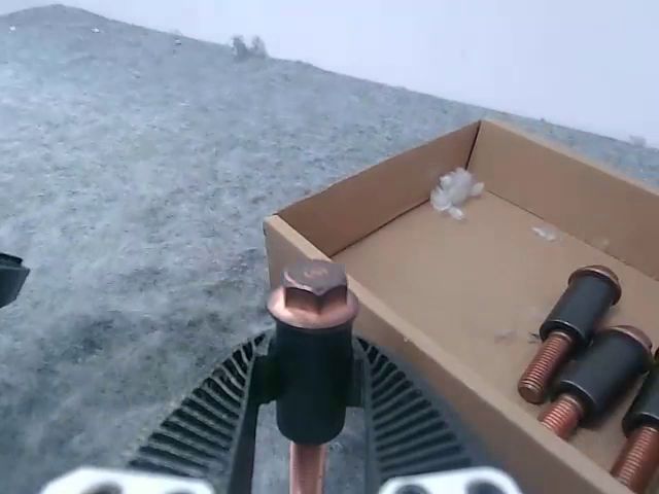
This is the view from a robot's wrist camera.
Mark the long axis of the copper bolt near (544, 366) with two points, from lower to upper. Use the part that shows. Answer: (523, 399) and (565, 333)
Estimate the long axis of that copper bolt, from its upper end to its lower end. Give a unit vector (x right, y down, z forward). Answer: [-0.67, 0.53, -0.52]
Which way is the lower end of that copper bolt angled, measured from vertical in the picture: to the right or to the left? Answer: Left
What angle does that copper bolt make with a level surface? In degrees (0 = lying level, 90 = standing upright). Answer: 8°
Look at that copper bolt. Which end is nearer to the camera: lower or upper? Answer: Lower
